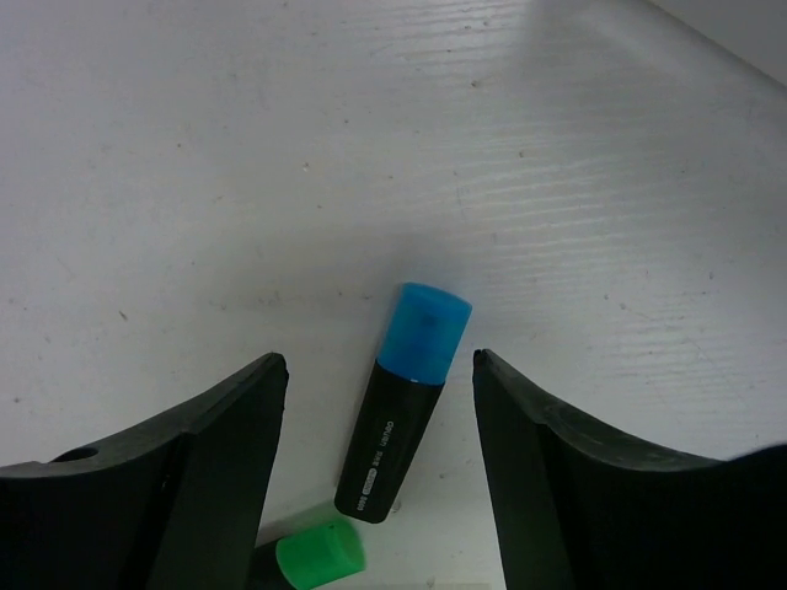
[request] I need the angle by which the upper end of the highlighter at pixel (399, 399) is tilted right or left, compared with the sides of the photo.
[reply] 20 deg right
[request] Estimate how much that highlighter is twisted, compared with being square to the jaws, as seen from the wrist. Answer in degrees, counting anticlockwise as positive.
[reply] -20
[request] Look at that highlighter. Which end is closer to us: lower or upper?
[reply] upper
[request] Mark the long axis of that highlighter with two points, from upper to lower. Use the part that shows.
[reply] (439, 289) and (355, 518)
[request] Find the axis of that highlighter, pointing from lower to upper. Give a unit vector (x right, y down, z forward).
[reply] [0.29, -0.89, -0.35]
